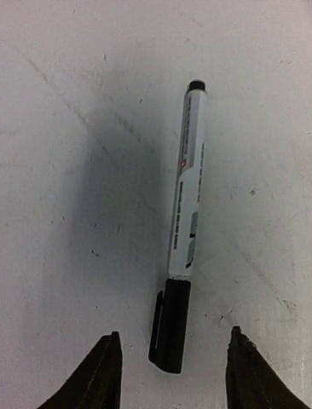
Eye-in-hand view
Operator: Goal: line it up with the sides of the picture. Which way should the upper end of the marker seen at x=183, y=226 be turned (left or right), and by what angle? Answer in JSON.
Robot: {"turn": "left", "degrees": 7}
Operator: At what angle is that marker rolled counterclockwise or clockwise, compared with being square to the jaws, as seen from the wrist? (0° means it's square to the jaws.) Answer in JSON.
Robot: {"direction": "clockwise", "degrees": 10}
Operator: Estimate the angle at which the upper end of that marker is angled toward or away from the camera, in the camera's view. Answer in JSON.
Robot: {"direction": "away", "degrees": 15}
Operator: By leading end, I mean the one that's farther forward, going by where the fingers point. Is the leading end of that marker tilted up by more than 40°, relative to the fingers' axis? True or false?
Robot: true
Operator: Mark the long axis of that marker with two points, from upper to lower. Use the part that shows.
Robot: x=200, y=80 and x=164, y=372
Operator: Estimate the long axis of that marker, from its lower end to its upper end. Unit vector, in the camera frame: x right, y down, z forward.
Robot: x=0.14, y=-0.96, z=0.25
